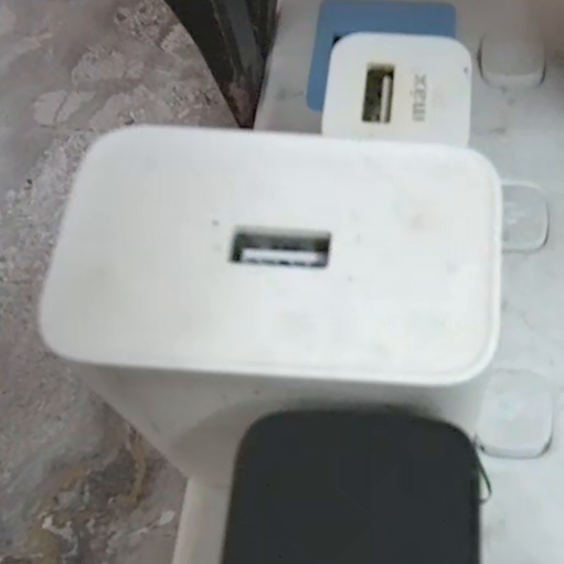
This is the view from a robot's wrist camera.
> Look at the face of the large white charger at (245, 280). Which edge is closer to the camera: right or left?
the right edge
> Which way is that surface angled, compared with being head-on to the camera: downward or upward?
upward
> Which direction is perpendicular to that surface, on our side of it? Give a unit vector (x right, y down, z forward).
x=-0.21, y=-0.49, z=-0.85
